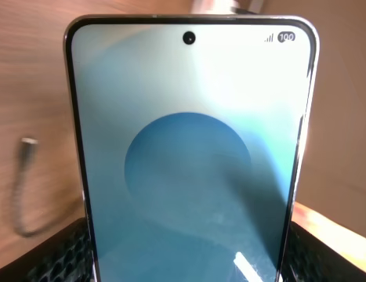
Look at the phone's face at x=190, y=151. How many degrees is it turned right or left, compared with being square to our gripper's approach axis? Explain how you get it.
Normal (right, down, forward): x=-0.05, y=0.29, z=-0.96
Fingers: x=0.02, y=-0.44, z=0.90
Result: Left by 1 deg.
